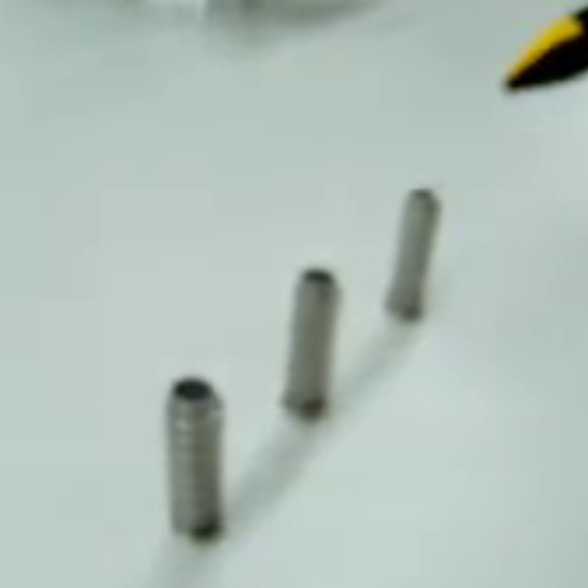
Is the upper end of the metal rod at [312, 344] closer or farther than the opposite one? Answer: closer
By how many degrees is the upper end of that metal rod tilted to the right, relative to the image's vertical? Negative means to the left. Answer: 6
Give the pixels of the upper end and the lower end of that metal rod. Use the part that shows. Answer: [320, 270] and [304, 417]
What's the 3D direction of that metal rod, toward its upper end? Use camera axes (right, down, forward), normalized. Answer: [0.07, -0.80, -0.59]
